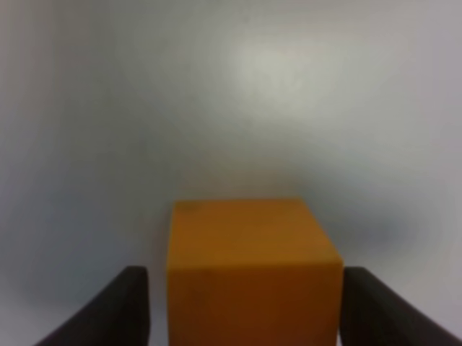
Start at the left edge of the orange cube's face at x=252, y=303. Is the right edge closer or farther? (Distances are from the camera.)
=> Farther.
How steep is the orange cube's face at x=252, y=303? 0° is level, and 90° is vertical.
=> 9°.
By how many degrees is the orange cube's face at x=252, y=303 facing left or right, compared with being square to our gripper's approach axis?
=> 9° right.
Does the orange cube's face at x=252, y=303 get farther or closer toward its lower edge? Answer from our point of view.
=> Farther.
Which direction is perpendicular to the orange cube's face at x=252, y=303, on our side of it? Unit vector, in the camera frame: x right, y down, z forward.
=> (0.14, 0.21, -0.97)
